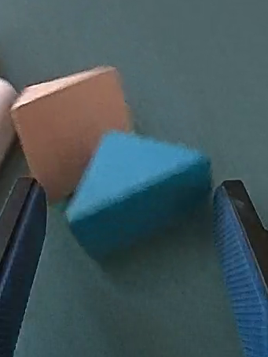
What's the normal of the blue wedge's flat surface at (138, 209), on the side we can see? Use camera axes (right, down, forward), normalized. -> x=0.40, y=0.75, z=-0.52
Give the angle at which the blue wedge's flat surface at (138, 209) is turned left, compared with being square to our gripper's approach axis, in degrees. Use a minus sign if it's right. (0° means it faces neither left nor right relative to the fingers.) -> -25
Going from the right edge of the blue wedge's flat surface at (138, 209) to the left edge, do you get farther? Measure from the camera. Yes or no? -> No
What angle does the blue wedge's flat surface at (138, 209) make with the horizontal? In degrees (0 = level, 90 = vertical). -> 87 degrees
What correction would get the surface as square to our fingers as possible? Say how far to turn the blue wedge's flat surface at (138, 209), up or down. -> Turn it up by 27 degrees
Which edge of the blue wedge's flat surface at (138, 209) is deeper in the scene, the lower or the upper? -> Lower
